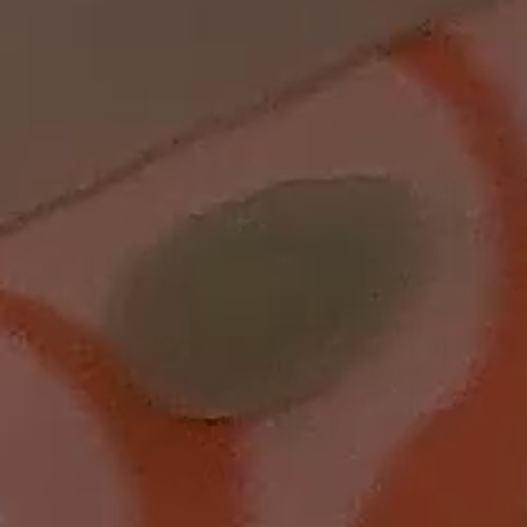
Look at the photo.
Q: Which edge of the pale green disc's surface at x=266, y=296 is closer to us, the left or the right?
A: Right.
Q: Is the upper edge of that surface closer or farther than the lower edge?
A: Farther.
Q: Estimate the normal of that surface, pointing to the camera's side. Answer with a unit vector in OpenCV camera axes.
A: (-0.12, -0.59, -0.80)
